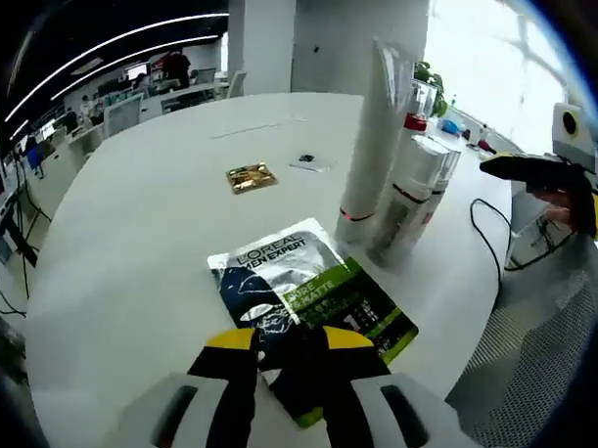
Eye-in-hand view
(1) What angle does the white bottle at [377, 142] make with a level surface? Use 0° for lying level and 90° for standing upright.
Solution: 88 degrees.
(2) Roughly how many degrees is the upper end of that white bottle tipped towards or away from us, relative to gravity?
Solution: 2 degrees towards us.
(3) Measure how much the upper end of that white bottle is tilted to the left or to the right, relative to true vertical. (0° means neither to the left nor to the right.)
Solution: 0 degrees.
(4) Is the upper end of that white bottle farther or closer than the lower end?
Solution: Closer.
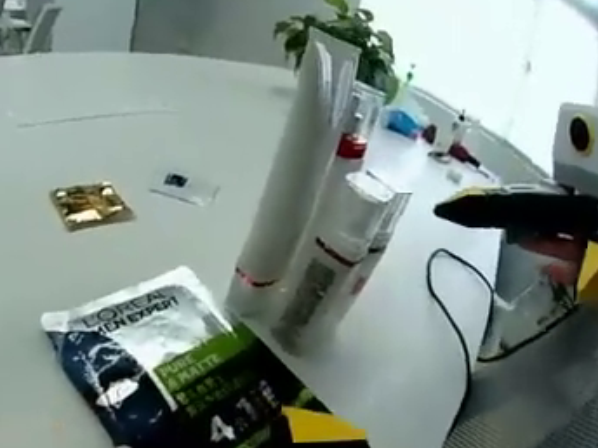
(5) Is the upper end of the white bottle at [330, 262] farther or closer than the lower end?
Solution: Closer.
